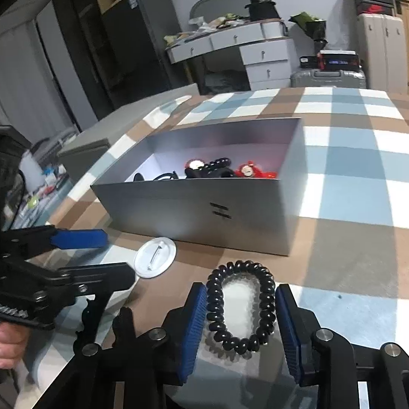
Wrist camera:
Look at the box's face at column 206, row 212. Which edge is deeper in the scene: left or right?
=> Left.
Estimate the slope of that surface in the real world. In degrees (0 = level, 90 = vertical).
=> 89 deg.
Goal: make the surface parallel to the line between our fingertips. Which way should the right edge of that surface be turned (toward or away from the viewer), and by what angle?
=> Turn it away from the viewer by 19 deg.
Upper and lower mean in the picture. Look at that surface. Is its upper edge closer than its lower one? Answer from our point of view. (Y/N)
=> Y
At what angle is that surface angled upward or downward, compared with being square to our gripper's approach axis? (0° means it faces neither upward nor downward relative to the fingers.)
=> Down by 35 deg.
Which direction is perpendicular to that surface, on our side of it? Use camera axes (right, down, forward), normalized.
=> x=-0.43, y=0.65, z=-0.62
